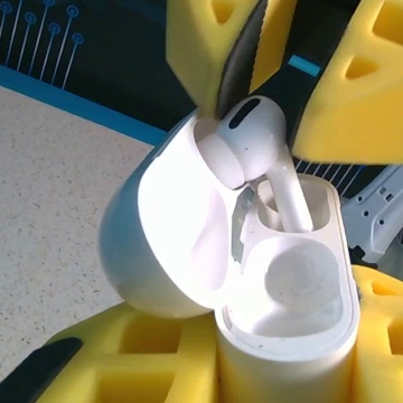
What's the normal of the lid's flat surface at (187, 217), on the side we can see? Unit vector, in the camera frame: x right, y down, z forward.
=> x=0.78, y=-0.43, z=-0.45
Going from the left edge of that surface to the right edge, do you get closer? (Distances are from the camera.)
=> Nope.
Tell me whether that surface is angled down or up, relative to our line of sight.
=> Up.
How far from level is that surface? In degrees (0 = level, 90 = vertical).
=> 31 deg.
